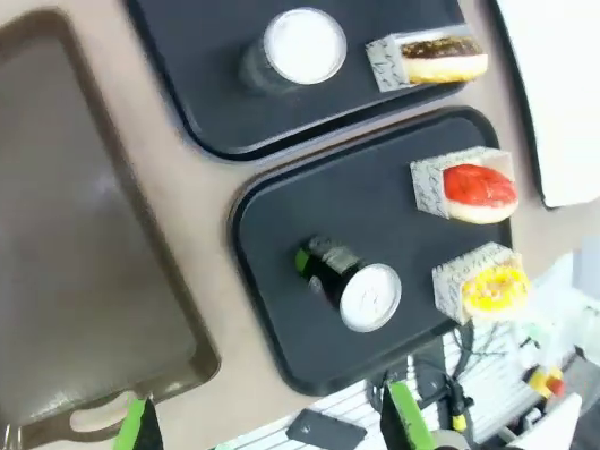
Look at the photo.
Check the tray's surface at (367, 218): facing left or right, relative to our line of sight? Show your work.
Normal (right, down, forward): [0.34, 0.21, -0.92]
Result: Right.
